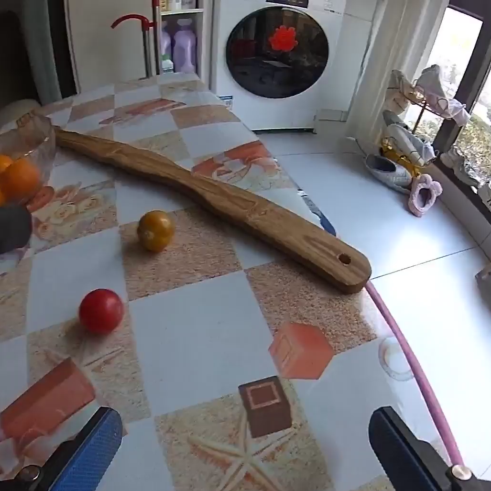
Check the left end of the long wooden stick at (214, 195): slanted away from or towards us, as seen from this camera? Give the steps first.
Ends: left (52, 134); right (367, 281)
Axis, right to left (right, down, forward): (-0.81, -0.47, 0.36)
Result: away
